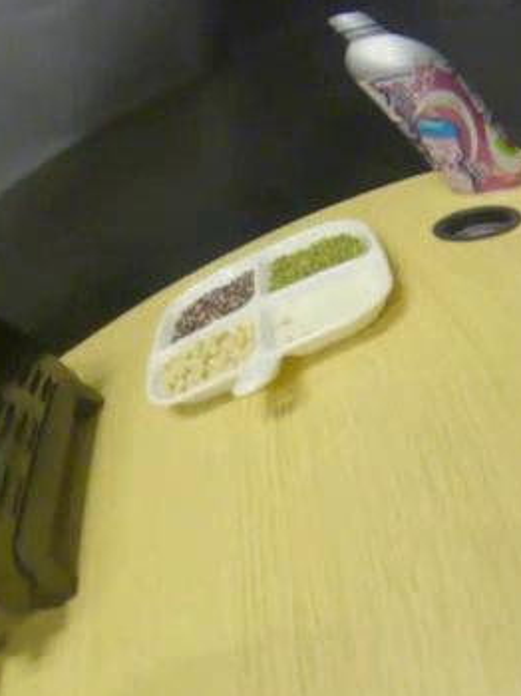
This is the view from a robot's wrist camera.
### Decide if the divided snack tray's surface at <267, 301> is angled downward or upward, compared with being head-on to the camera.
up

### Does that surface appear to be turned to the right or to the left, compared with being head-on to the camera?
left

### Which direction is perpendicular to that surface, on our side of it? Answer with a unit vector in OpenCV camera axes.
[-0.56, -0.69, -0.47]

